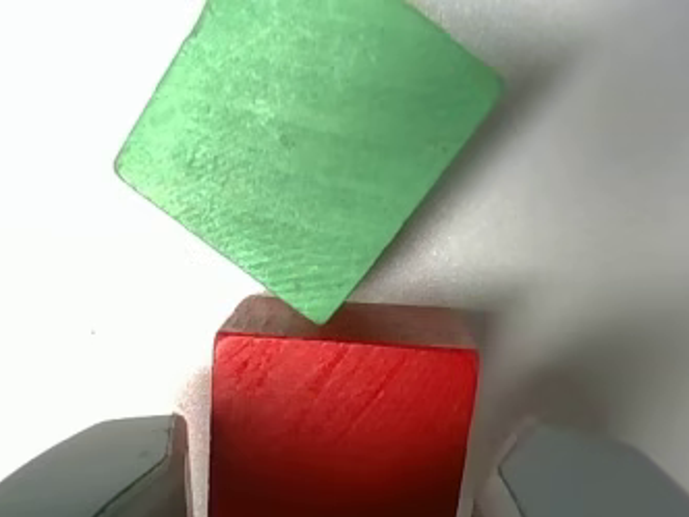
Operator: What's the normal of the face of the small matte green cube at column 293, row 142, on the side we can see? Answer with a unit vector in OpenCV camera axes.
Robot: (0.04, 0.07, -1.00)
